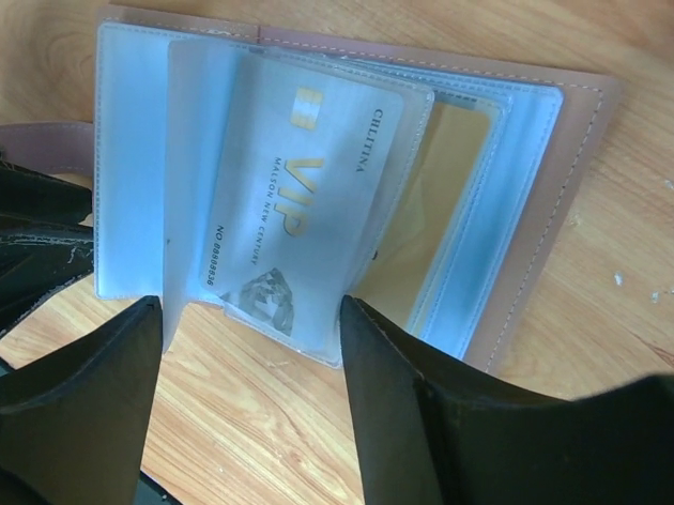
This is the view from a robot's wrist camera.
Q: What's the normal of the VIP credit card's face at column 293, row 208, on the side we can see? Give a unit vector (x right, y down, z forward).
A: (-0.27, 0.29, -0.92)
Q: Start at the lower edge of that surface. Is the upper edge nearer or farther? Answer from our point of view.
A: nearer
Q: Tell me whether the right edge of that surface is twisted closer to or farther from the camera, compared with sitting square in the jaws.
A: closer
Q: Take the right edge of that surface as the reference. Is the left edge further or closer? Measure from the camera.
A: further
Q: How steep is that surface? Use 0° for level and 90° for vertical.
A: 6 degrees
